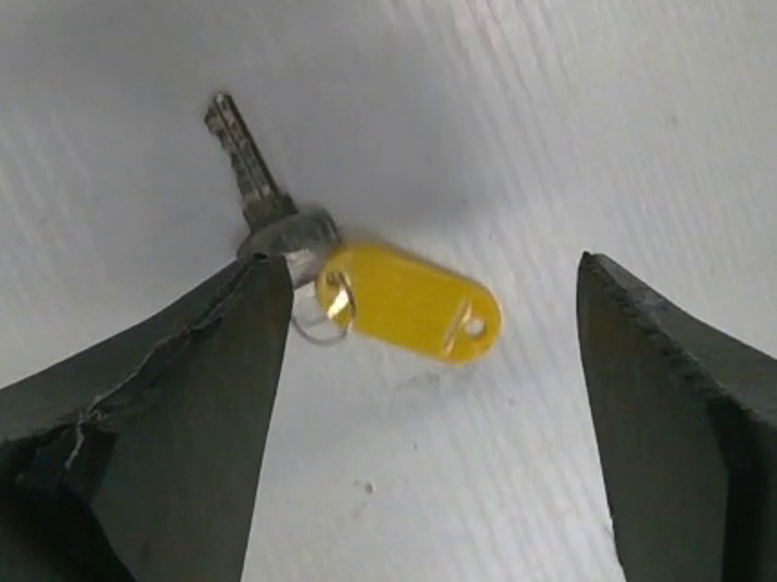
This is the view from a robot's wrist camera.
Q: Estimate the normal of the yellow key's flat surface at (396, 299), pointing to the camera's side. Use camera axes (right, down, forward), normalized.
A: (-0.01, 0.34, -0.94)
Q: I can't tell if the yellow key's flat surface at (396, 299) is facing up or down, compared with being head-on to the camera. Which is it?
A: down
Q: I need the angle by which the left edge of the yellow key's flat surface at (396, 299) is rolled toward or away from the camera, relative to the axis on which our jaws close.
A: 3° toward
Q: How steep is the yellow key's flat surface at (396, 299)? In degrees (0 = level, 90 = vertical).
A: 3°
